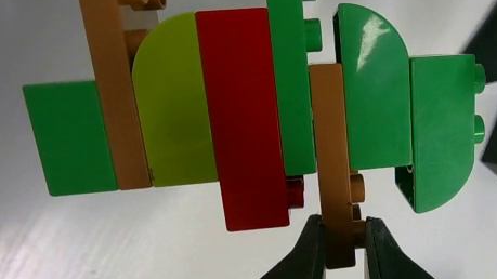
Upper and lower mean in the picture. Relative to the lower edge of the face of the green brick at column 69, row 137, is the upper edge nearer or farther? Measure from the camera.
Nearer.
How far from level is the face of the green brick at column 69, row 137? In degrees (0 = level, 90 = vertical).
36°.
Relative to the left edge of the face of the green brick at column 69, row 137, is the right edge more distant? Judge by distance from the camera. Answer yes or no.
No.
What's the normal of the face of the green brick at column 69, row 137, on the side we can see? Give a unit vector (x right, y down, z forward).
[-0.16, 0.20, -0.97]
